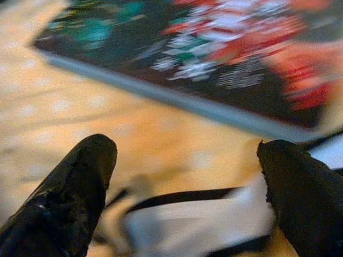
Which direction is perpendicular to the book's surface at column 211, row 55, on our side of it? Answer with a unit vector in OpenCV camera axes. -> [-0.25, -0.37, -0.89]
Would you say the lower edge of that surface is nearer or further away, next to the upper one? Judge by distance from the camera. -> nearer
